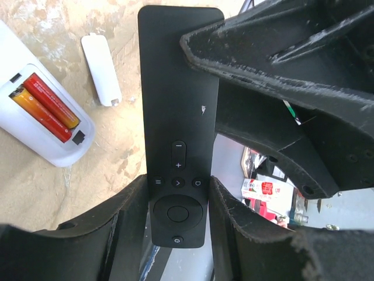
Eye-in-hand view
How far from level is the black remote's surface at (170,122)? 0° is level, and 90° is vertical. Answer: 64 degrees
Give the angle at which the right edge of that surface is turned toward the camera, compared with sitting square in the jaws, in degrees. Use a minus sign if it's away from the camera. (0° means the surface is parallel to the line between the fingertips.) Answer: 2
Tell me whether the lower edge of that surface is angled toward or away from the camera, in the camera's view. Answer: away
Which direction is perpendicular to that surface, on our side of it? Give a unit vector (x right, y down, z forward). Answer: [-0.03, 0.45, -0.89]
